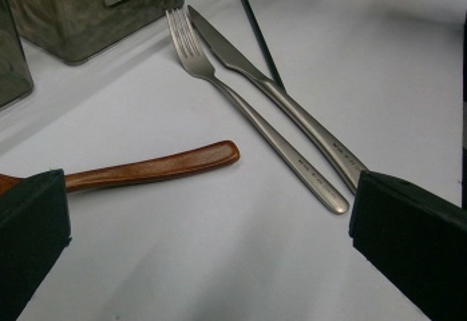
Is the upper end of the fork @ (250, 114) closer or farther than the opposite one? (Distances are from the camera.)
Farther
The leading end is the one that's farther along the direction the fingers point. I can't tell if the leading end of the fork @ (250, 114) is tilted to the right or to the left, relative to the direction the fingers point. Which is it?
To the left
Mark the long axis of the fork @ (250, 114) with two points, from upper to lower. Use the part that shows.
(158, 20) and (345, 211)
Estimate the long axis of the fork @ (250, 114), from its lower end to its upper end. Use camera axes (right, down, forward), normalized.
(-0.59, -0.71, 0.38)
